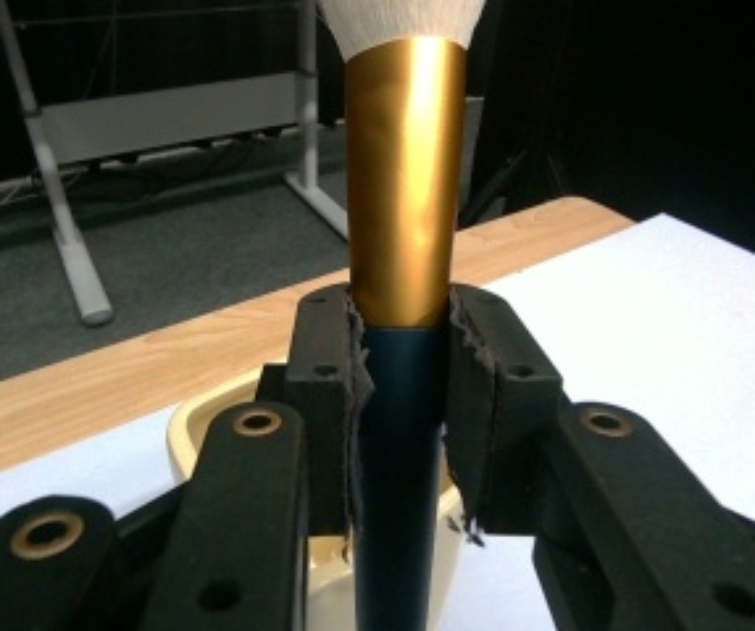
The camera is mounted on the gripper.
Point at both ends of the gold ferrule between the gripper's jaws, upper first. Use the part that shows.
(406, 38) and (401, 326)
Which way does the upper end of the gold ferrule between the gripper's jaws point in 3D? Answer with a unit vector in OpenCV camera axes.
(0.01, -0.97, -0.26)
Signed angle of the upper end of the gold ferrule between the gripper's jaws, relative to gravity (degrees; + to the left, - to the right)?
5
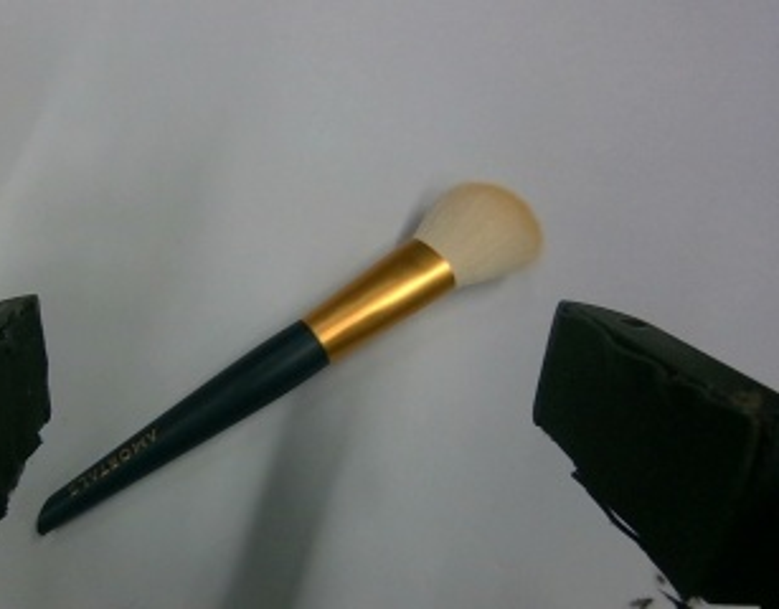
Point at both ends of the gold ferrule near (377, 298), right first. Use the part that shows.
(440, 254) and (317, 341)
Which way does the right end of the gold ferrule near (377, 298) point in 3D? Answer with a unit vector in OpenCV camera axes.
(0.77, -0.57, 0.28)
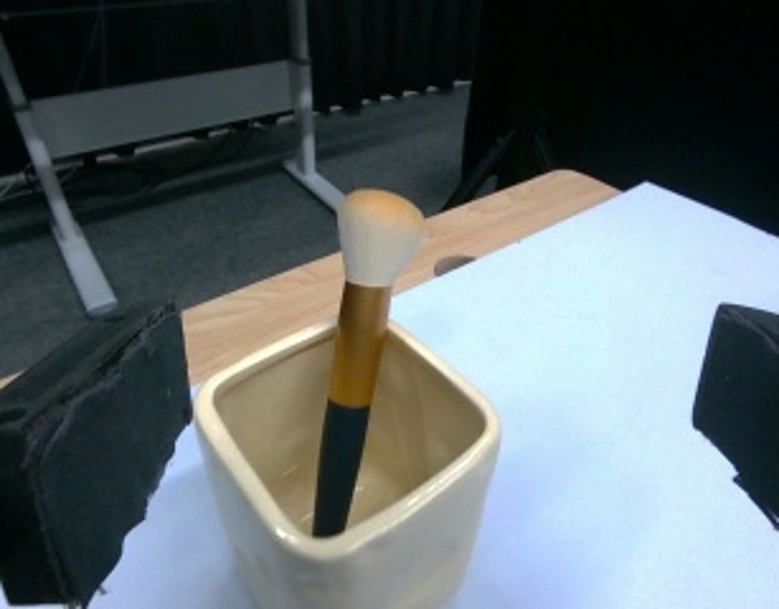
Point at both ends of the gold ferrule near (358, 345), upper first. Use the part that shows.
(368, 284) and (349, 407)
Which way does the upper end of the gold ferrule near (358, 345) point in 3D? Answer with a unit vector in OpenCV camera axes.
(0.16, -0.95, -0.28)
